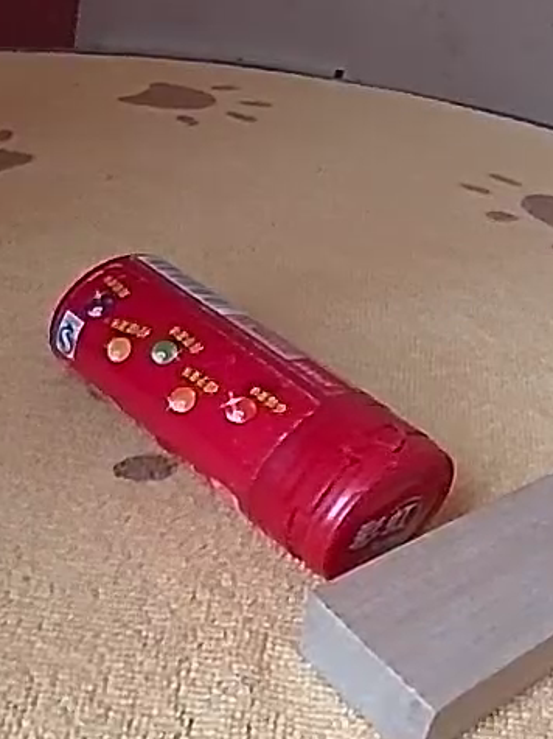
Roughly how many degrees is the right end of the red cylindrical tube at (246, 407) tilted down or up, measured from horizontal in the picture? Down by 40°
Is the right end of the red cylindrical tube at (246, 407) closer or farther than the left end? Closer
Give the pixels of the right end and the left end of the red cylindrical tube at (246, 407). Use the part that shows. (409, 545) and (81, 271)
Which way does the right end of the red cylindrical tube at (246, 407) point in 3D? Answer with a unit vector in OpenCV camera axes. [0.63, 0.51, -0.59]
